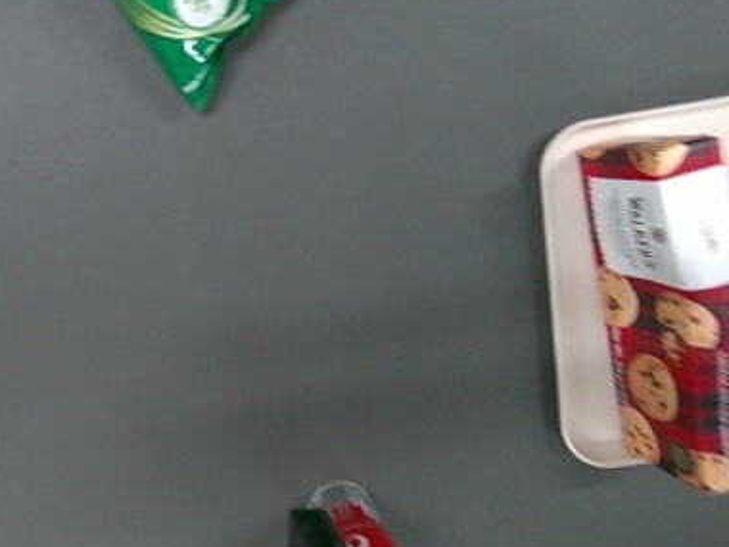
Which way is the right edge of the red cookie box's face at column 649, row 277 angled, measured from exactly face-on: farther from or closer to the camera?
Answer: closer
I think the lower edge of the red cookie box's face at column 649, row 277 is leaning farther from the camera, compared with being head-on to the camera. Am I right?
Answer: yes
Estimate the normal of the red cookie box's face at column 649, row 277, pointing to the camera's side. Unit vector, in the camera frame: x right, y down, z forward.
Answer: (-0.93, 0.28, -0.26)
